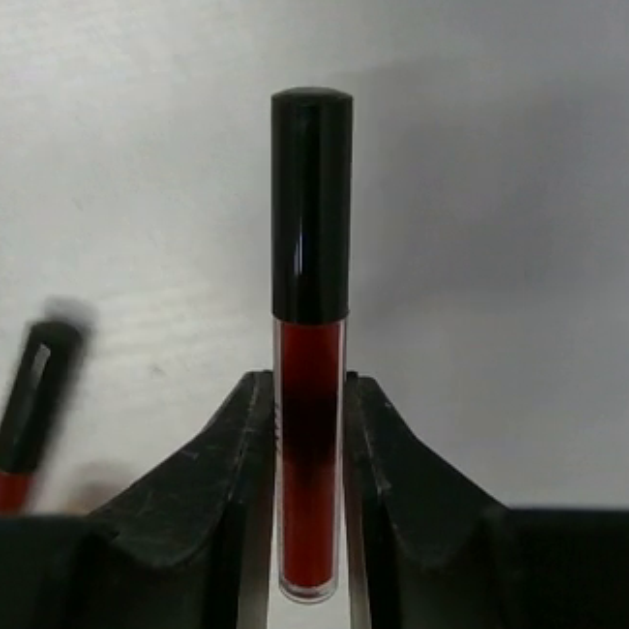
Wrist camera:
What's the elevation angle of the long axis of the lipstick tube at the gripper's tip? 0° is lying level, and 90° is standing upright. 0 deg
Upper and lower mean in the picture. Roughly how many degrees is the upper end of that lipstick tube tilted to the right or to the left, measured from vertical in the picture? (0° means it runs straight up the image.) 0 deg
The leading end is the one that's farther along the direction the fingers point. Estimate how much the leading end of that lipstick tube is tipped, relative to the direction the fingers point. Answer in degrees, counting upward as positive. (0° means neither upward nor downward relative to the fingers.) 60
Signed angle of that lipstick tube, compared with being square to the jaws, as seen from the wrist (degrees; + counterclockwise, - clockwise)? -1
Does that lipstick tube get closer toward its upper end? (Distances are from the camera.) Yep
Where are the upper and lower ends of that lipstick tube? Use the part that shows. x=310, y=89 and x=308, y=602
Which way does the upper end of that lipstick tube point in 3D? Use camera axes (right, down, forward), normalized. x=0.01, y=-0.93, z=-0.36
